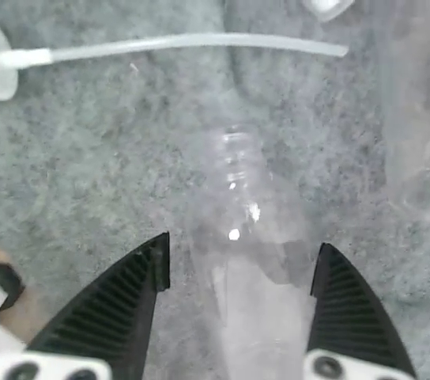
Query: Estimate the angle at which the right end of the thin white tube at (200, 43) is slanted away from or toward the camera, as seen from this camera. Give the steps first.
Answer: Ends: right (349, 39); left (49, 47)
Axis, left to right (right, down, forward): [1.00, -0.05, 0.07]
Result: 3° away.
